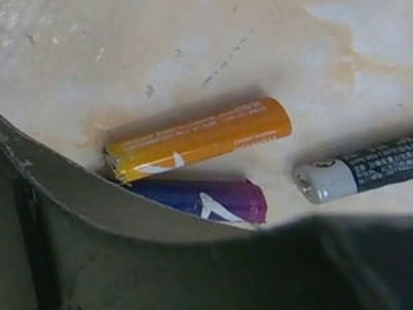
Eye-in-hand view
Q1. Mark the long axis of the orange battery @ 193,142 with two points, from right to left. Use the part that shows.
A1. 287,114 and 110,167

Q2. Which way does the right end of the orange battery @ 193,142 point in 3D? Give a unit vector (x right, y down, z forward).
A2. [0.89, -0.35, 0.29]

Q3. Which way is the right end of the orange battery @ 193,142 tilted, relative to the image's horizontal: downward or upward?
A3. up

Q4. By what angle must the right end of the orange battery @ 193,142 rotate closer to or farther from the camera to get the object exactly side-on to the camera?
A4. turn it 17° closer to the camera

